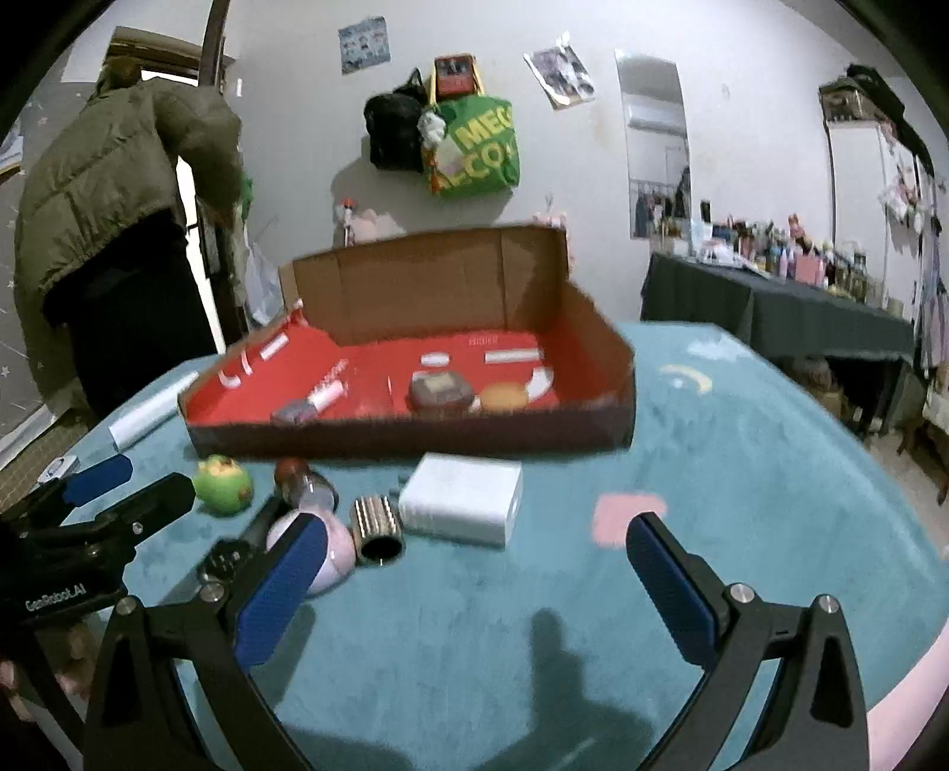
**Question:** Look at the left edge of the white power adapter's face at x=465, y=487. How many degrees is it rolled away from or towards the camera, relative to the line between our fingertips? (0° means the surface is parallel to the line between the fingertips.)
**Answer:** 5° away.

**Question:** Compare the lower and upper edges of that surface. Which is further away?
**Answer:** Upper.

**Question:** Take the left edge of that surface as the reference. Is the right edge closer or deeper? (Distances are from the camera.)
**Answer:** Closer.

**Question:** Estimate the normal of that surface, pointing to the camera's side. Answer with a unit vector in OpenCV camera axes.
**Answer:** [-0.08, -0.89, -0.46]

